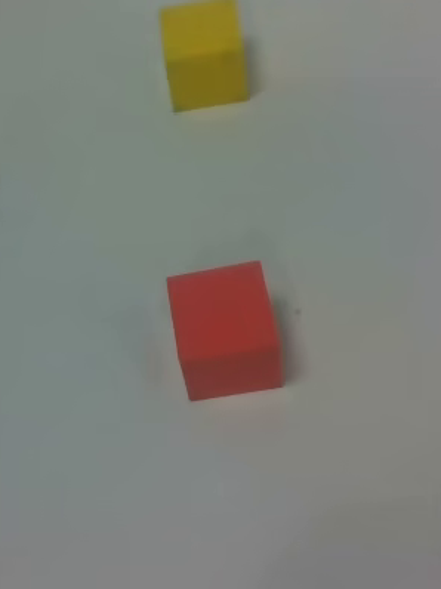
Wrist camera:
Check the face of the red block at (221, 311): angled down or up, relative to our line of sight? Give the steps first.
Normal (right, down, forward): x=-0.05, y=-0.53, z=-0.84
Result: up
